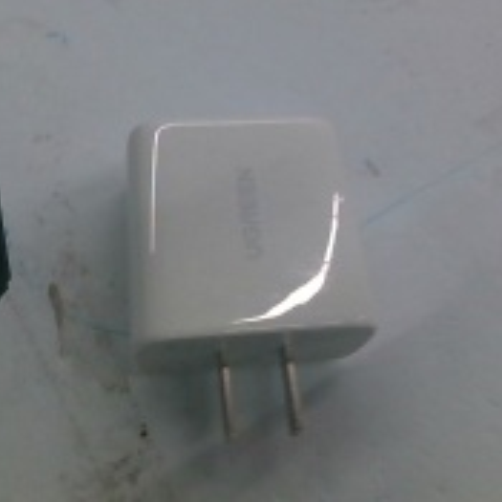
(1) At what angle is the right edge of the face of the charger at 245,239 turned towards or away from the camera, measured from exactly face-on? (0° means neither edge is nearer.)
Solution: 7 degrees away
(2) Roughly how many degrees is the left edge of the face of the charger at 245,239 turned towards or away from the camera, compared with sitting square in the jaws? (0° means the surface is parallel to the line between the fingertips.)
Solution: 6 degrees towards
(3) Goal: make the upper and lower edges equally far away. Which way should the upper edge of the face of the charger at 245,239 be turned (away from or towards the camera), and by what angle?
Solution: turn it 23 degrees towards the camera
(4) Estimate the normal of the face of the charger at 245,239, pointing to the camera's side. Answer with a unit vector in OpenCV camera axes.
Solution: [0.12, -0.38, -0.92]
